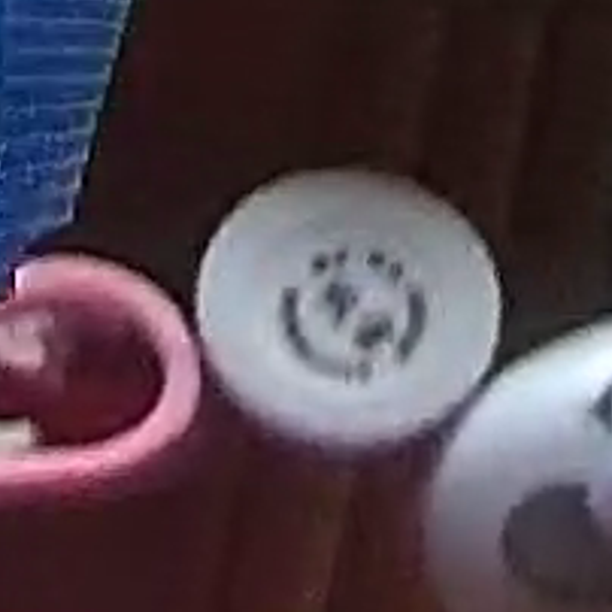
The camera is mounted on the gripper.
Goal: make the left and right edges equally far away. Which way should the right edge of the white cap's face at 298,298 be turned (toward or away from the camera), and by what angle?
turn it away from the camera by 1°
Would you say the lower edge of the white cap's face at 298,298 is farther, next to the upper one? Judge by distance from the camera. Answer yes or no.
no
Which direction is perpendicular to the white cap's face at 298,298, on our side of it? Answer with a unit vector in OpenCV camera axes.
[-0.01, -0.22, -0.98]
